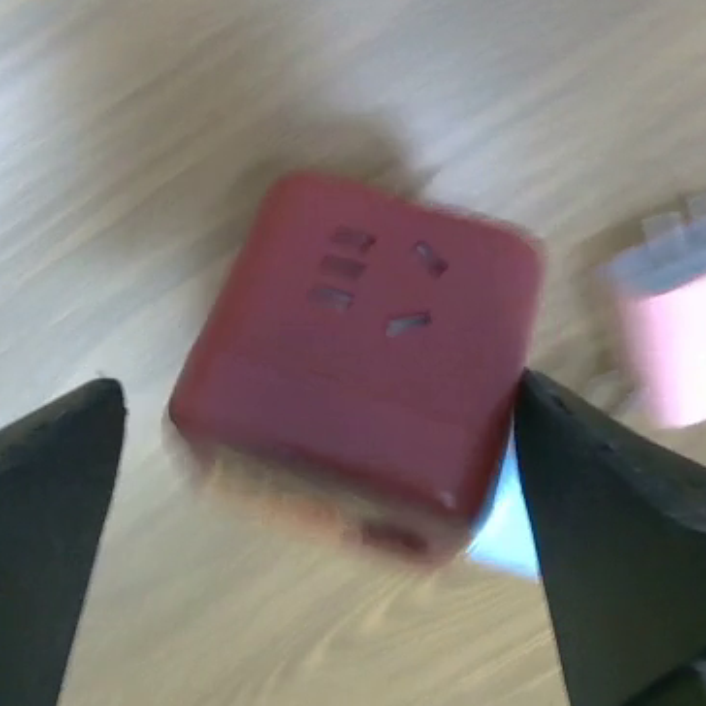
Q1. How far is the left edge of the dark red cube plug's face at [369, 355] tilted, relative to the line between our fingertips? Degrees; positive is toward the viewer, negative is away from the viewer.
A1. 2

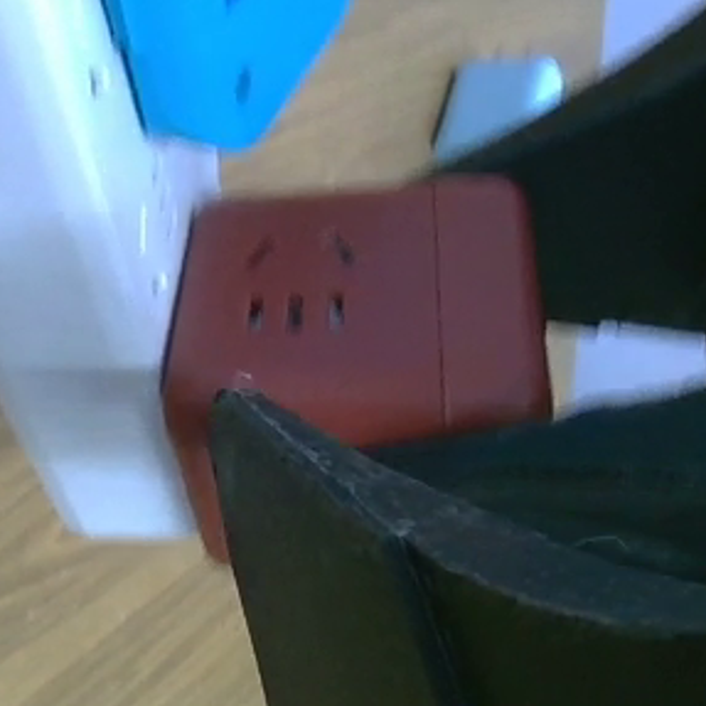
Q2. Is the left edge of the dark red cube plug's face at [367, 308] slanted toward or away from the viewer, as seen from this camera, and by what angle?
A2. 0 degrees

